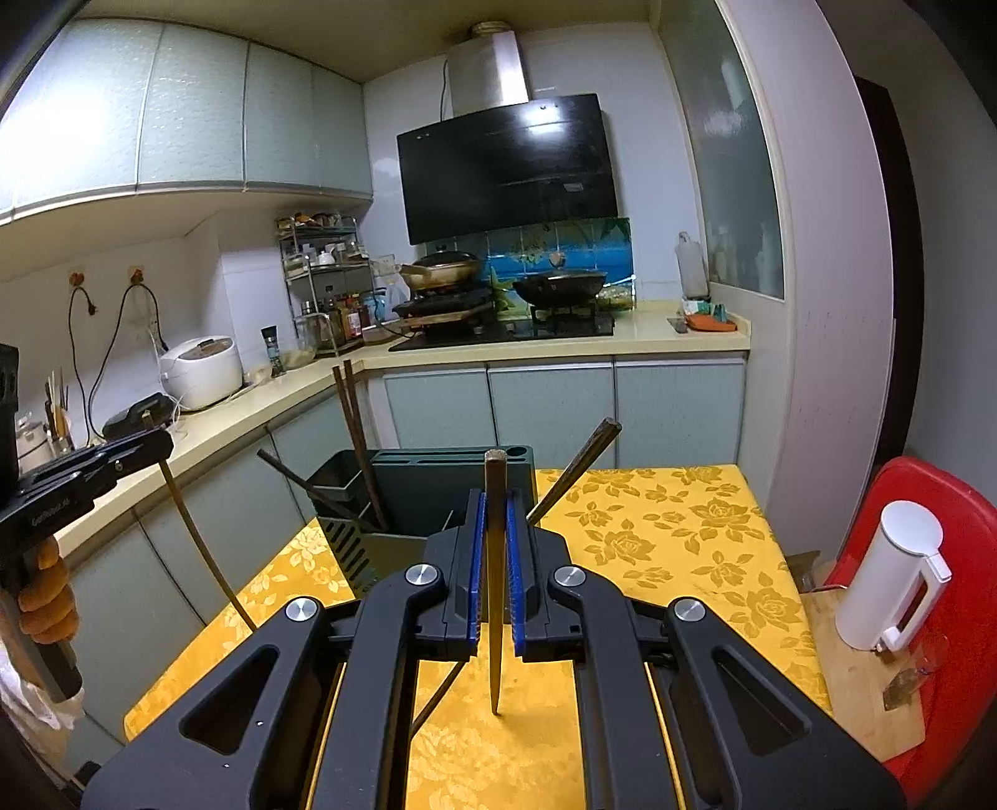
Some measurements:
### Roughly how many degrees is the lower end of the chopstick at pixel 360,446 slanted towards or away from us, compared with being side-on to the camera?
9° away

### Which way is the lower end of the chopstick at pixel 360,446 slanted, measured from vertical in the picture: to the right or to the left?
Right

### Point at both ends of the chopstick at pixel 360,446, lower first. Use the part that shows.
384,530 and 340,360

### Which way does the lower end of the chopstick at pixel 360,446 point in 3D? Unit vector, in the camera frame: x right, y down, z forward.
x=0.19, y=0.97, z=0.13

